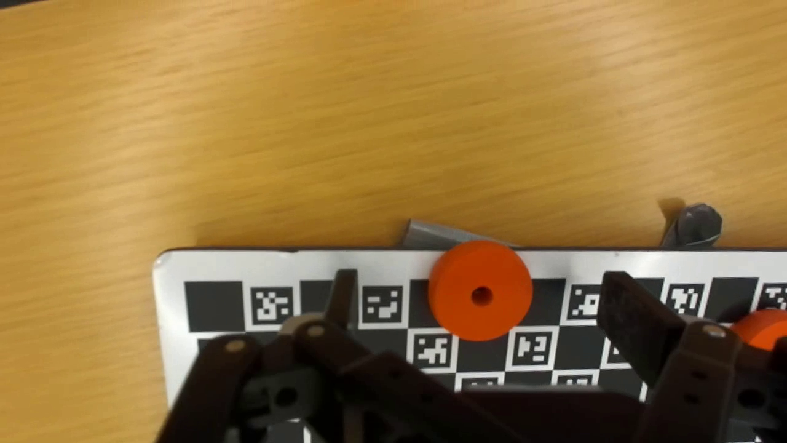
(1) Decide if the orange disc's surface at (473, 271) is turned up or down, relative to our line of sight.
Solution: Down.
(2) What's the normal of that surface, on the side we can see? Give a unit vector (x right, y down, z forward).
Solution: [0.06, 0.25, -0.97]
